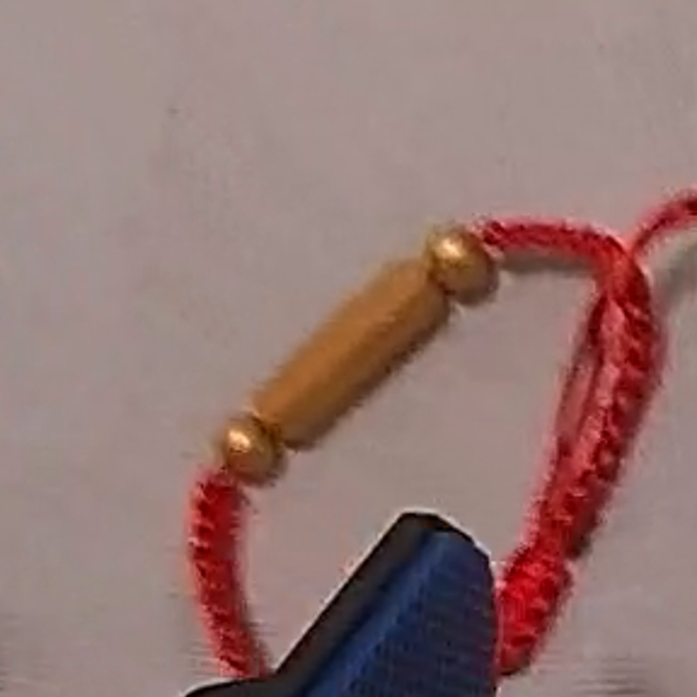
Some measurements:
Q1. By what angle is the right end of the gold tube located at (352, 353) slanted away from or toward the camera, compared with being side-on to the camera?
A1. Toward the camera by 7°.

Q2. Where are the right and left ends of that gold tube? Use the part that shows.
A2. (437, 273) and (267, 435)

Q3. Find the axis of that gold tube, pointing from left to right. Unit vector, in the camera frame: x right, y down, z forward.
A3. [0.73, -0.67, -0.12]

